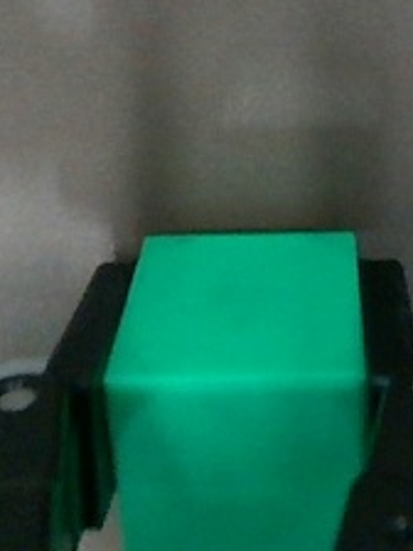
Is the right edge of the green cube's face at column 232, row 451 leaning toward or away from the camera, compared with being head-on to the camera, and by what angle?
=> 5° toward
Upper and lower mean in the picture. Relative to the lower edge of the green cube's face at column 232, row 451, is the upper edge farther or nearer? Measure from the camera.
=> nearer
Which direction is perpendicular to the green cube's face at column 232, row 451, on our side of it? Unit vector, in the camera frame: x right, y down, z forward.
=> (-0.09, 0.53, -0.84)
